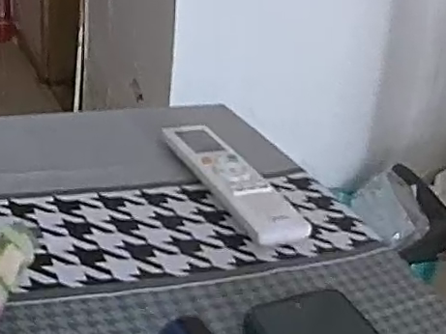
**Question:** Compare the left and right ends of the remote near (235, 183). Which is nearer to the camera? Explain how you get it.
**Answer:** Ends: right (297, 248); left (170, 120)
Axis, left to right (right, down, forward): (0.47, 0.44, -0.76)
Result: right

